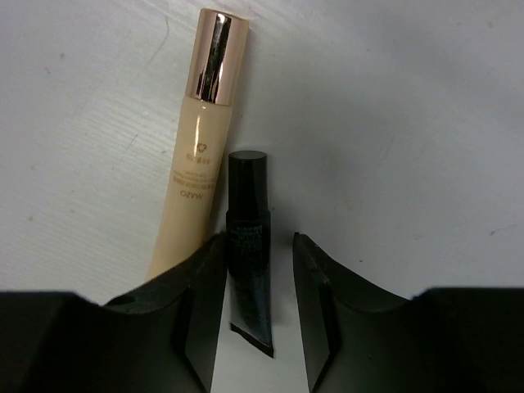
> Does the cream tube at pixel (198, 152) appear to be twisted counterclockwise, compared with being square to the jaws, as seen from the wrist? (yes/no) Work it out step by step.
Ends: upper (227, 14); lower (171, 282)
Axis, lower to upper (right, down, forward): x=0.27, y=-0.90, z=-0.35
Fingers: x=0.00, y=-0.76, z=0.65
Result: No
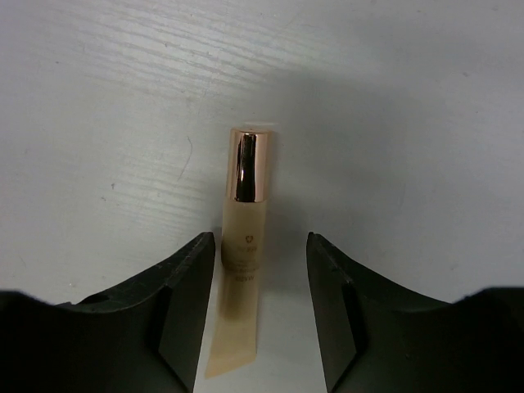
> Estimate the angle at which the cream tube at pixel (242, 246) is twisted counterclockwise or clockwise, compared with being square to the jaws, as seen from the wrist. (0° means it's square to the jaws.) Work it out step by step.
Ends: upper (251, 127); lower (231, 378)
Axis, lower to upper (right, down, forward): x=0.09, y=-0.95, z=-0.29
Fingers: x=0.00, y=-0.76, z=0.65
Result: 7° clockwise
